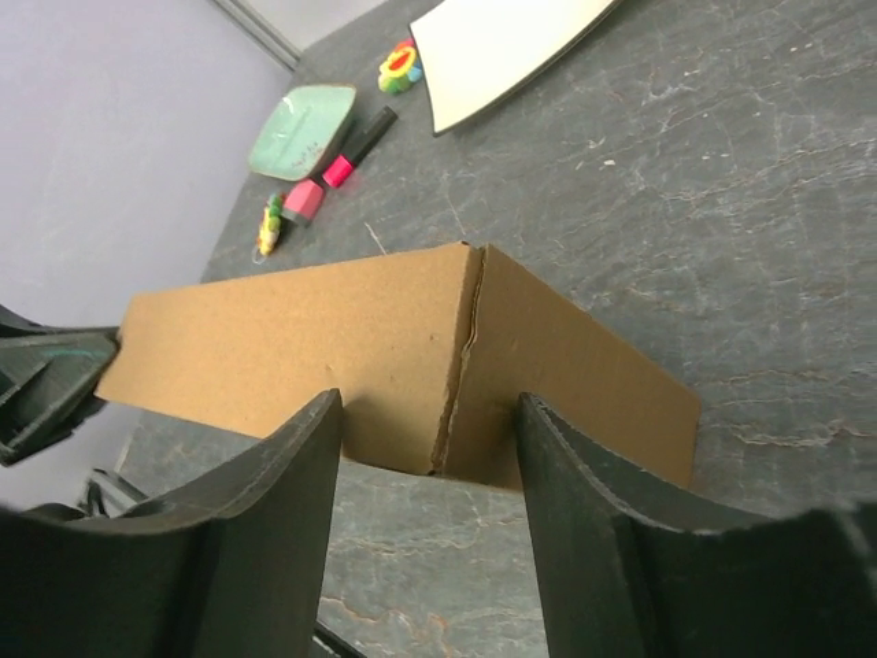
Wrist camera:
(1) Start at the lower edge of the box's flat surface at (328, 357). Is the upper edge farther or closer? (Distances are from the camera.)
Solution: Farther.
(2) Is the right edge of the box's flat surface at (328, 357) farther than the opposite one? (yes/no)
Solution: No.
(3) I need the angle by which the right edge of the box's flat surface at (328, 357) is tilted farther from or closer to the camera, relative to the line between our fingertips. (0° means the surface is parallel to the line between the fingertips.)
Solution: Closer by 40 degrees.
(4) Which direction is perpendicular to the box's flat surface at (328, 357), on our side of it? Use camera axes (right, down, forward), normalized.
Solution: [-0.64, -0.30, -0.70]
